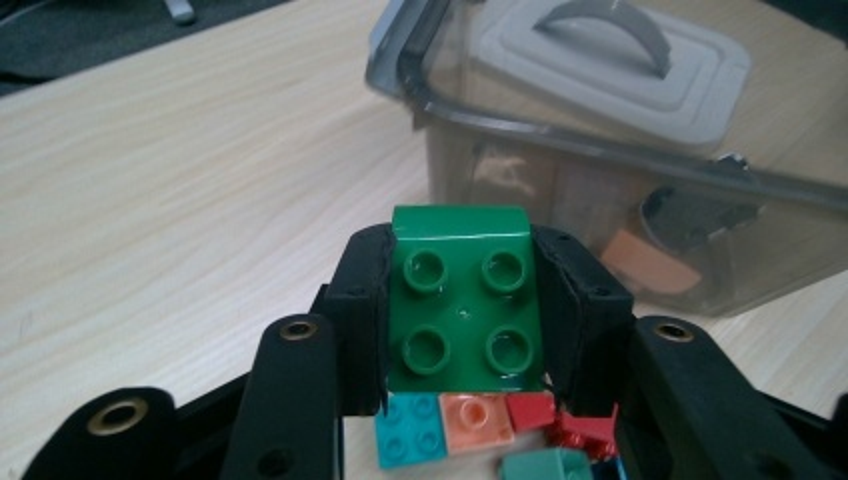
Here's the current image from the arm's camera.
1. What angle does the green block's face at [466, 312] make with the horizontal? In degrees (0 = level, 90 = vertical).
20 degrees
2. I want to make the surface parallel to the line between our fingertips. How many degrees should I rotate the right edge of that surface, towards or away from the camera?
turn it 1 degree away from the camera
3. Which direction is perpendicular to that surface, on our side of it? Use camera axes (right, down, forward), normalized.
[-0.02, -0.21, -0.98]
